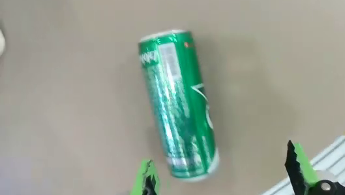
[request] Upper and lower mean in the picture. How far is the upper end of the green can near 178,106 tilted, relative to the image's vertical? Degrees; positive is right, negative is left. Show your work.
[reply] Ends: upper 157,33; lower 201,179
Result: -17
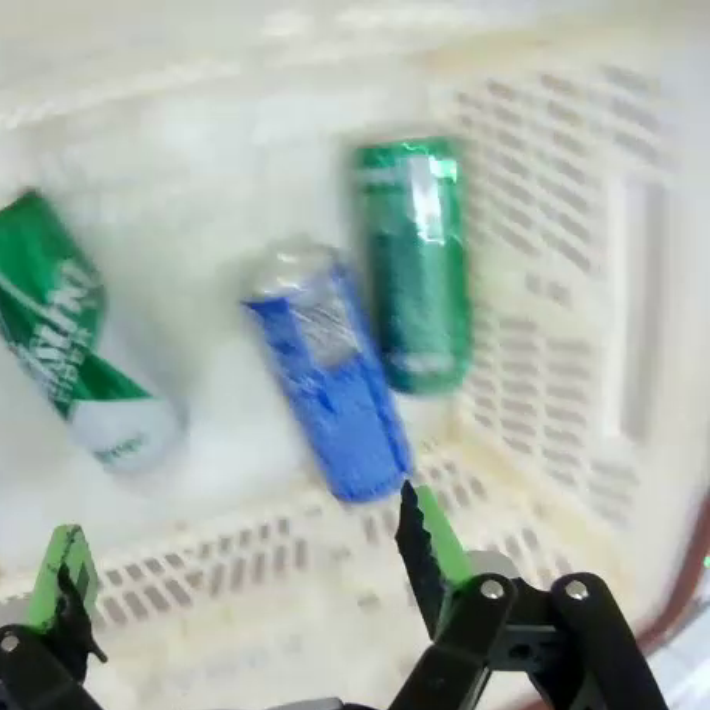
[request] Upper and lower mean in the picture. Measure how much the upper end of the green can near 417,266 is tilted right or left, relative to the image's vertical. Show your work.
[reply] Ends: upper 399,139; lower 428,393
Result: 6 degrees left.
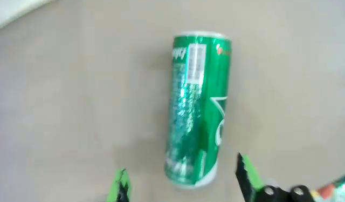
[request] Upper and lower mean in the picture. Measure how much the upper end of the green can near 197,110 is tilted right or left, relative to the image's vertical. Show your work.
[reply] Ends: upper 202,31; lower 188,188
Result: 5 degrees right.
